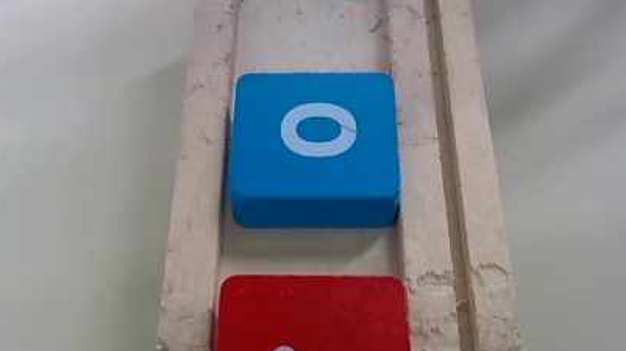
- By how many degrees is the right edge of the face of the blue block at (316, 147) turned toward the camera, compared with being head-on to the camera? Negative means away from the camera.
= 0
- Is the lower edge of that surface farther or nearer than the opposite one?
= nearer
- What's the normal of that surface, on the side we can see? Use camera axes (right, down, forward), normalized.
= x=-0.01, y=-0.64, z=-0.77
